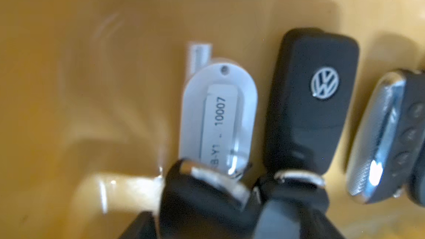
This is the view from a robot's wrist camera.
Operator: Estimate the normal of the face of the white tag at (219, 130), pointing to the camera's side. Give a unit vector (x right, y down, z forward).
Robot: [0.18, 0.39, -0.90]
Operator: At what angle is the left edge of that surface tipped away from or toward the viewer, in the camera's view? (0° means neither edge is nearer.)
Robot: toward the viewer by 13 degrees
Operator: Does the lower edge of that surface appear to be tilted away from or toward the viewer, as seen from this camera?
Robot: away from the viewer
